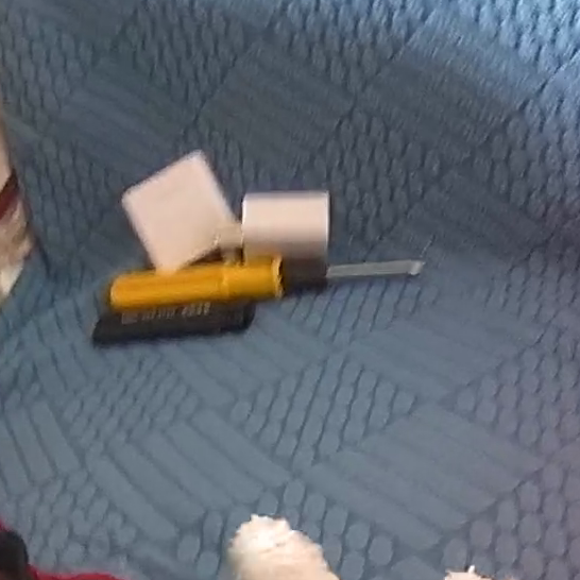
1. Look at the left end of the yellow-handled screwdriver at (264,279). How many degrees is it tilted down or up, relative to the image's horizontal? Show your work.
Ends: left (106,296); right (423,267)
Result: down by 5 degrees
